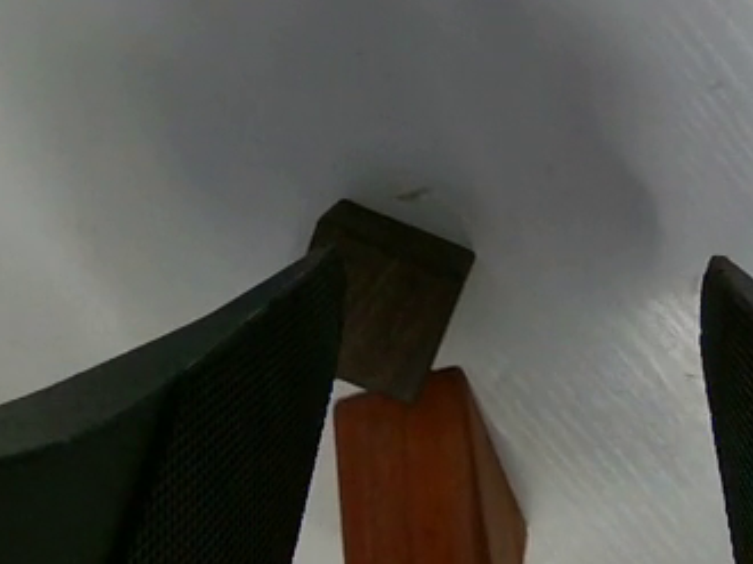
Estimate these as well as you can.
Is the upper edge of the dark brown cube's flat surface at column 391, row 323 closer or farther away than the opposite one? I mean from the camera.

Closer

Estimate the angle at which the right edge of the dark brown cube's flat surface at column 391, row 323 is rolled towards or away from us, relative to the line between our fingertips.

Towards by 3 deg

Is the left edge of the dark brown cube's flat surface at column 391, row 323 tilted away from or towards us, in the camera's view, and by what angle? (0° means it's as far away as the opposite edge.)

Away by 14 deg

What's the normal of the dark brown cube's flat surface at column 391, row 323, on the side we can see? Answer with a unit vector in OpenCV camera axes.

[-0.24, 0.37, -0.90]

